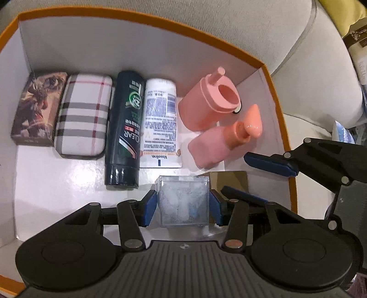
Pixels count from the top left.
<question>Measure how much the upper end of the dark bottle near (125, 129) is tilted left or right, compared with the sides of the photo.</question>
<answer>7° right.</answer>
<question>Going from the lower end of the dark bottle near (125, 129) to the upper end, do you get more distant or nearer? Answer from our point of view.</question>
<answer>More distant.</answer>
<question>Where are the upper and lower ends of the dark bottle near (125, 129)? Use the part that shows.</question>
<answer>(135, 71) and (121, 188)</answer>
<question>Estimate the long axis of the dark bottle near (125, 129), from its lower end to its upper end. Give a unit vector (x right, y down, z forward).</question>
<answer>(0.01, -0.97, 0.23)</answer>
